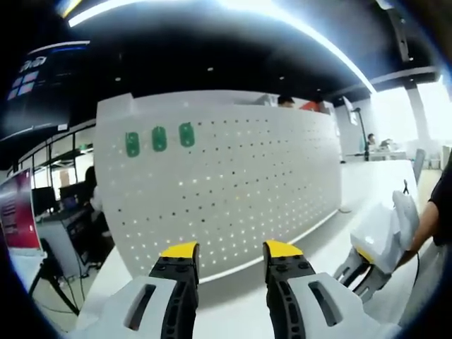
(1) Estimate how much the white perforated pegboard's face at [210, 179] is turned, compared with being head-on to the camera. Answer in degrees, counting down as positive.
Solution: 3
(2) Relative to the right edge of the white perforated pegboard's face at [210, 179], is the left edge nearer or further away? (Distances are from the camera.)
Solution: Nearer.
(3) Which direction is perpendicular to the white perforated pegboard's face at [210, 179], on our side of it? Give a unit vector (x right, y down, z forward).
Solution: (0.35, 0.00, -0.94)
